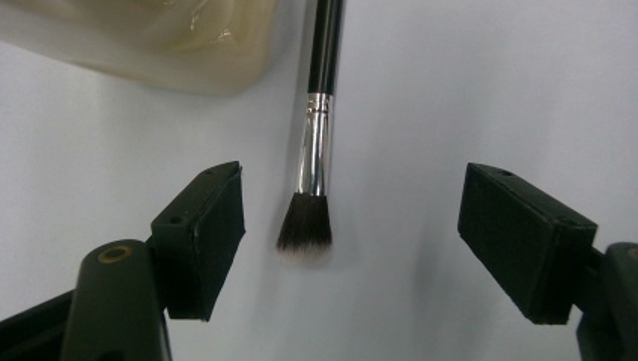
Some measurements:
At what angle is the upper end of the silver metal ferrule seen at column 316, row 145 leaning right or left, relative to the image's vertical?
4 degrees right
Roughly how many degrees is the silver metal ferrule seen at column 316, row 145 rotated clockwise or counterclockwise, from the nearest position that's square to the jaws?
5 degrees clockwise
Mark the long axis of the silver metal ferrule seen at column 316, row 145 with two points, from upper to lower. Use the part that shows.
column 320, row 93 and column 312, row 194
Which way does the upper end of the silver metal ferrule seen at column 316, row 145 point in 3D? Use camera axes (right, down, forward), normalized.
[0.08, -0.99, -0.11]
